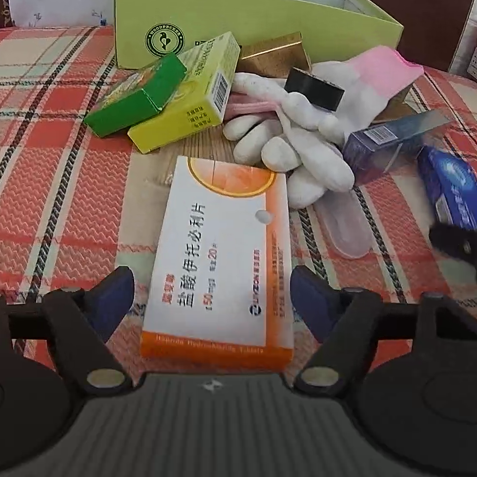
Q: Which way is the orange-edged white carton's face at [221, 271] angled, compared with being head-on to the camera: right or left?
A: right
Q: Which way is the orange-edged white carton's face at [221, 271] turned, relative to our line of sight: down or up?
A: up
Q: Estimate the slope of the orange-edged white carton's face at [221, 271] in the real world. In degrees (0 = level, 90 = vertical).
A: 2°
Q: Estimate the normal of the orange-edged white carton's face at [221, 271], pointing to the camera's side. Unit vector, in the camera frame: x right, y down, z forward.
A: (0.16, -0.58, -0.80)
